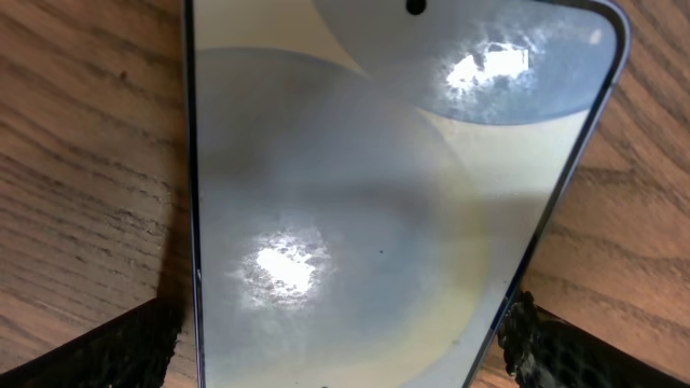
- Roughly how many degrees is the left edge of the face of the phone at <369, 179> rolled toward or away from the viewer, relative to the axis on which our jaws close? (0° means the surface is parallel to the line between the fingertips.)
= 1° toward the viewer
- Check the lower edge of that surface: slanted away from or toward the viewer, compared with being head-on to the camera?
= Away from the viewer
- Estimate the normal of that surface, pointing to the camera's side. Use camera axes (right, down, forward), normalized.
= x=0.01, y=0.44, z=-0.90
